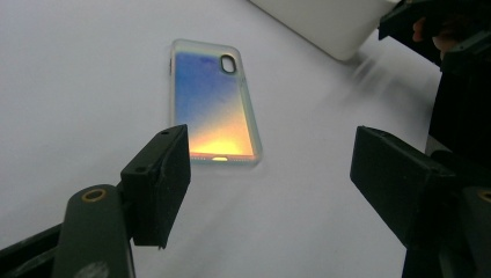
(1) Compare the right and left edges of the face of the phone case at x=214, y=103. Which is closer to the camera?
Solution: the left edge
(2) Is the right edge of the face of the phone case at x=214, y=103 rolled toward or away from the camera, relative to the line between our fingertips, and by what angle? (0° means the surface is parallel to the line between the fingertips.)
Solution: away from the camera by 18 degrees
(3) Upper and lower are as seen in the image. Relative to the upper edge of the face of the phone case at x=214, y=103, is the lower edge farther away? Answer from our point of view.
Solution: nope
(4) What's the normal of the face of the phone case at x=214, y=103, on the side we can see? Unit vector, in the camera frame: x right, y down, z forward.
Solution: [0.30, -0.58, -0.75]
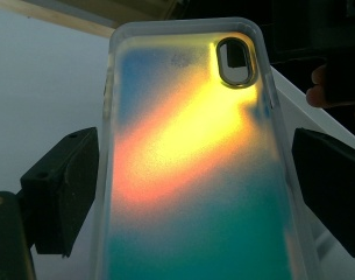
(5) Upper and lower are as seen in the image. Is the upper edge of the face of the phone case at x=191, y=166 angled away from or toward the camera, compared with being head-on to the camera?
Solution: away from the camera
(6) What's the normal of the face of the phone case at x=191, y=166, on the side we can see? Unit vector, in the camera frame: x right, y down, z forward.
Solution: [0.02, -0.43, -0.90]
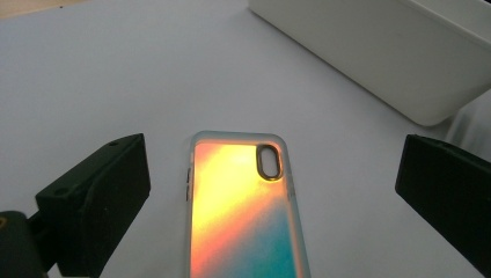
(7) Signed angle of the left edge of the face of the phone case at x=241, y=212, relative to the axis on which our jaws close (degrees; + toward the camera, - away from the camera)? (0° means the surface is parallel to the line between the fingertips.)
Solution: 12
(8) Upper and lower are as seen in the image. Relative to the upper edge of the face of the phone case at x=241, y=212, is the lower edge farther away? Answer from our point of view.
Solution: nope
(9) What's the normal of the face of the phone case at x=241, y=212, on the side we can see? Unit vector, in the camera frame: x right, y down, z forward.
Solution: [0.20, -0.57, -0.80]
